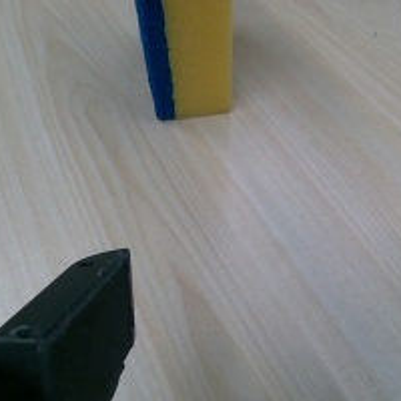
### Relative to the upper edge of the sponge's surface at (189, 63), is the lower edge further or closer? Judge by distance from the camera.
Further.

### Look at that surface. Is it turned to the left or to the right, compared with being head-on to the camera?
Right.

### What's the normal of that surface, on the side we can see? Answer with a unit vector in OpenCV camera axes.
[0.15, 0.78, -0.61]

